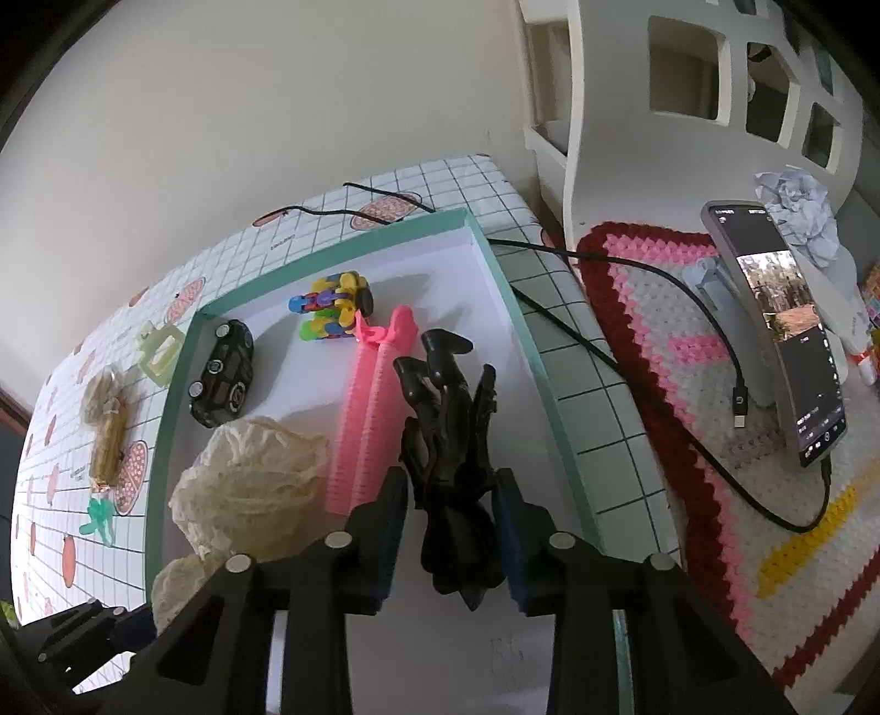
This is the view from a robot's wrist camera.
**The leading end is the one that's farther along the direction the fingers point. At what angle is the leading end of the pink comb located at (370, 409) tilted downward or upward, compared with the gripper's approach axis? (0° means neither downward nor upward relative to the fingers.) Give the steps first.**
Ends: upper (391, 301); lower (353, 518)
Axis, lower to upper (right, down, forward): (0.08, -0.83, 0.55)
Fingers: (0.02, -0.17, 0.99)
Result: up by 47 degrees

